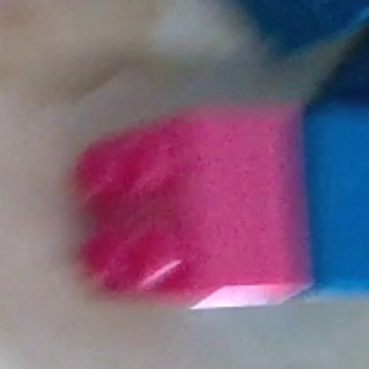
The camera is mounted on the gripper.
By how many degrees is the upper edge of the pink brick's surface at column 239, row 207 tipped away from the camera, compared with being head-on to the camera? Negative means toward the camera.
7
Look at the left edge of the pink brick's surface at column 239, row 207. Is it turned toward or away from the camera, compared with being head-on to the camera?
toward
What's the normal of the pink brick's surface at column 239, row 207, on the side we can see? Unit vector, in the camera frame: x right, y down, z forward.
[0.58, -0.12, -0.81]
